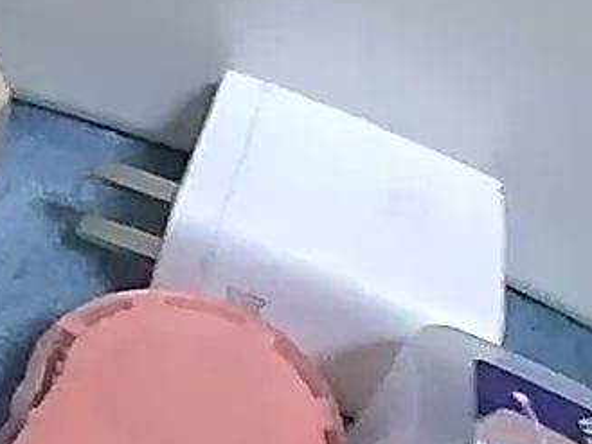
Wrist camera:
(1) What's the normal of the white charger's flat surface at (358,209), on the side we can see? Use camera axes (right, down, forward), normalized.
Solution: x=0.32, y=-0.75, z=-0.59
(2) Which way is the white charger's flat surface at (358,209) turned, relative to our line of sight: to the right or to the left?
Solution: right
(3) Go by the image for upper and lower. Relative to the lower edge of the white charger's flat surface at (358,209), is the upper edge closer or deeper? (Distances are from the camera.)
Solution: deeper
